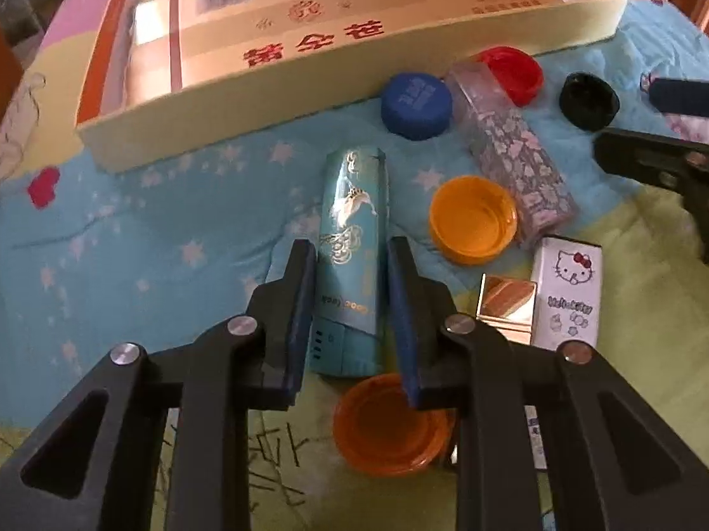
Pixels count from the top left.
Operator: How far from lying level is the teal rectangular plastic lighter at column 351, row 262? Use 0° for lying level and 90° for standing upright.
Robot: 2 degrees
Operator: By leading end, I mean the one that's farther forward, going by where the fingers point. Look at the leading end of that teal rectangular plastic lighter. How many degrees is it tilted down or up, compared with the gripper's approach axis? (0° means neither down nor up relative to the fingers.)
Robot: Up by 39 degrees
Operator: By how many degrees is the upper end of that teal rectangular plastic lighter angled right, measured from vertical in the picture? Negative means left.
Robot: 3
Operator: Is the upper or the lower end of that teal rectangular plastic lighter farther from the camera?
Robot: Upper
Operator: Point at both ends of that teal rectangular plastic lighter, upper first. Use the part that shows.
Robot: column 358, row 147 and column 344, row 376
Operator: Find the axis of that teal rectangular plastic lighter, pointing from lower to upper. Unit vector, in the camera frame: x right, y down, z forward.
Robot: x=0.05, y=-0.94, z=0.33
